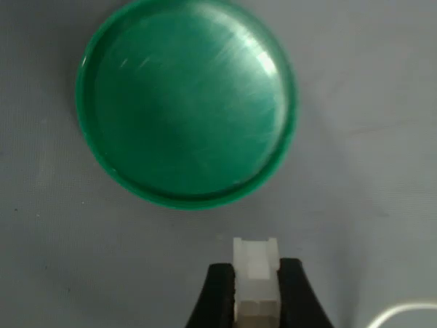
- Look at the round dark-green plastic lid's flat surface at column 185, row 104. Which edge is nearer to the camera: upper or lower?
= Upper
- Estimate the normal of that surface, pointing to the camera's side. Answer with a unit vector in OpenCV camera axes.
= x=-0.02, y=0.34, z=-0.94
